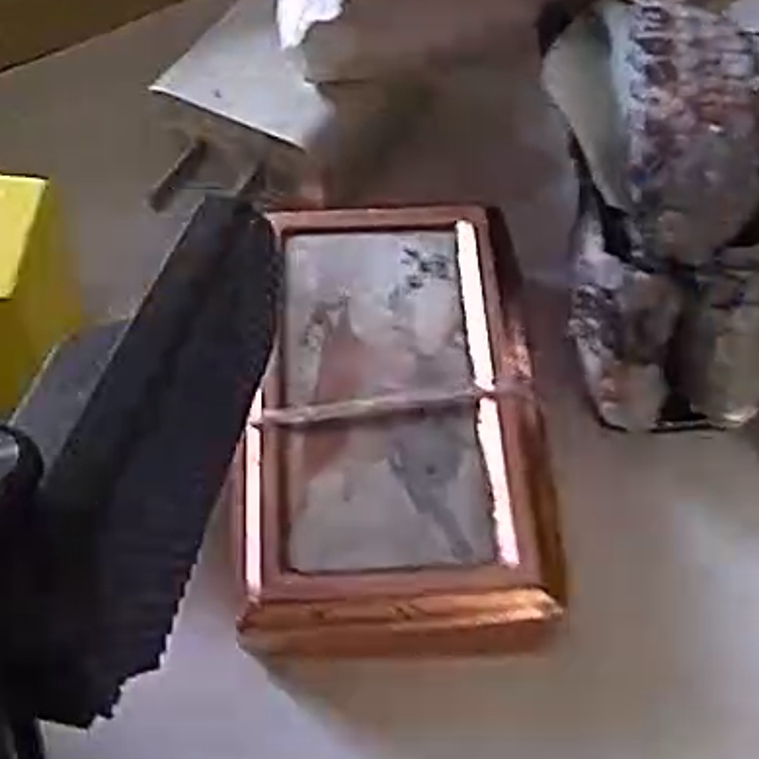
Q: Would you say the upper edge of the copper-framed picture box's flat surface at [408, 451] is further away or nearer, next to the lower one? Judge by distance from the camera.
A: Further away.
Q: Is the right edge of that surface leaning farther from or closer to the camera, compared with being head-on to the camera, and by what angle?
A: Closer to the camera by 2°.
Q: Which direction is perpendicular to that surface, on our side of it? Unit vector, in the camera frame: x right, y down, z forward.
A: [-0.05, -0.56, -0.83]
